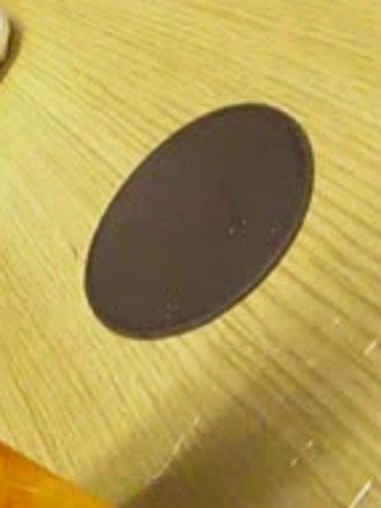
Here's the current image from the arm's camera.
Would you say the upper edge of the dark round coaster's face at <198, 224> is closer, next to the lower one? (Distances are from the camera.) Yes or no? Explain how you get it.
Normal (right, down, forward): x=-0.59, y=-0.42, z=-0.69
Result: no
